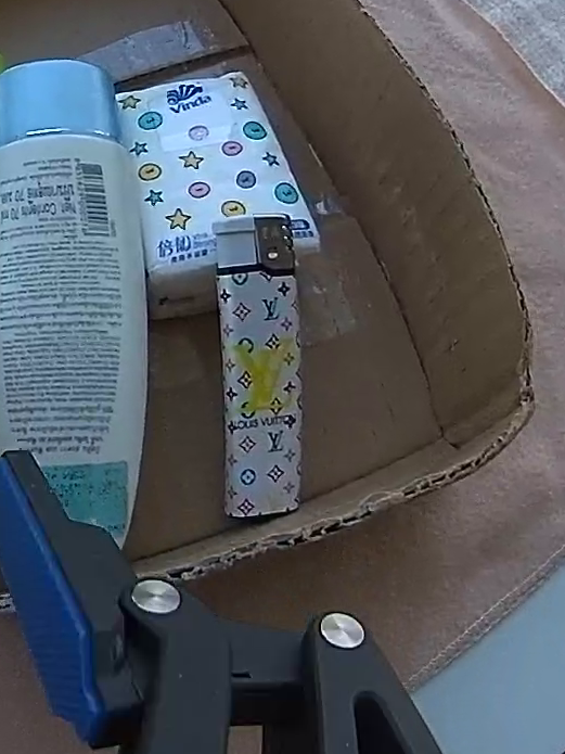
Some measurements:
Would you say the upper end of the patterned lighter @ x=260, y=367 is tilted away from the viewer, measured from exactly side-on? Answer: No
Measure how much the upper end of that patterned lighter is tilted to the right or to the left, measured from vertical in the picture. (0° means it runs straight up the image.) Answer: 2 deg to the left
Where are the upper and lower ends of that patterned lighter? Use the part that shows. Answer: x=248, y=216 and x=257, y=517
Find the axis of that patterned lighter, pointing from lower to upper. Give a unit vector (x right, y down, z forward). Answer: [-0.04, -0.99, -0.15]
